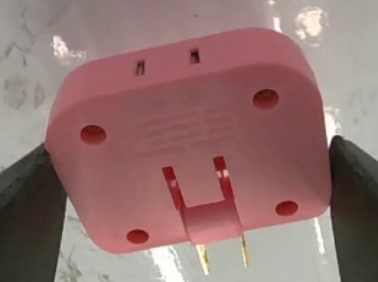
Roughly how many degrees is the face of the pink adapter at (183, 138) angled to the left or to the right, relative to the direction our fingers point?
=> Right by 3°.
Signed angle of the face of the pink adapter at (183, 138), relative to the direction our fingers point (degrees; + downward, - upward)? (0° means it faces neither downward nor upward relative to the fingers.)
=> -18
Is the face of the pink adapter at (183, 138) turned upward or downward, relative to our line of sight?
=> Down.
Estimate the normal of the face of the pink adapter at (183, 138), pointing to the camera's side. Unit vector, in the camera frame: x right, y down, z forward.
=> x=0.02, y=0.61, z=-0.79
